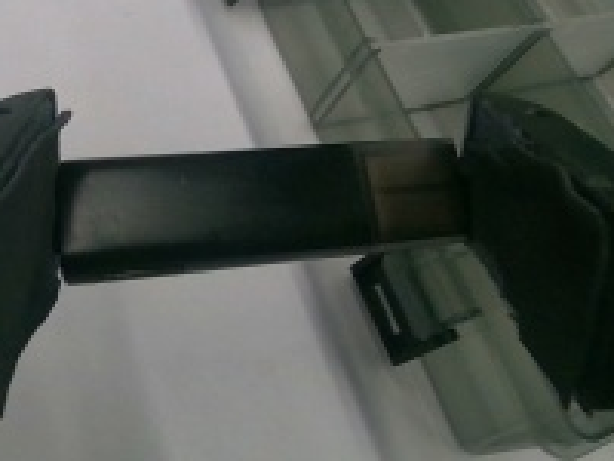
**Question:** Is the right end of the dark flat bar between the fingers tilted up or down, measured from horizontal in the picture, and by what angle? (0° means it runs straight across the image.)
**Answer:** 5 deg up

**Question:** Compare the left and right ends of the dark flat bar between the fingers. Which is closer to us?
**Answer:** the left end

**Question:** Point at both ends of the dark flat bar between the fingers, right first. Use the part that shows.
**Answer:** column 464, row 191 and column 58, row 224

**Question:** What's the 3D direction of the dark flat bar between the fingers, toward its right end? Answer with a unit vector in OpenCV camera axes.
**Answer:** [0.97, -0.09, 0.22]

